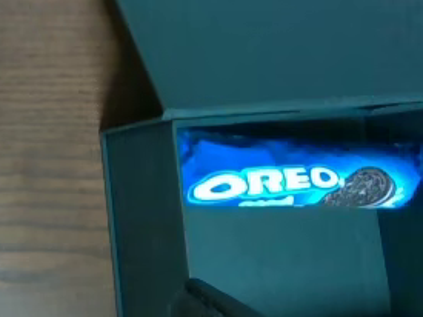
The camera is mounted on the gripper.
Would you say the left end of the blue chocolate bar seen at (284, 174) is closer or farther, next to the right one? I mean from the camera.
Closer

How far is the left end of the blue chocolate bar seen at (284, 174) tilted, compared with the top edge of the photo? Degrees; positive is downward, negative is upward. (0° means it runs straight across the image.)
-5

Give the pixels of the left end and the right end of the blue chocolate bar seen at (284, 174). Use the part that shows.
(177, 165) and (421, 185)

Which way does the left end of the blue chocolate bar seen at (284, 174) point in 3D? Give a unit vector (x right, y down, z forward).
[-0.84, -0.07, -0.53]

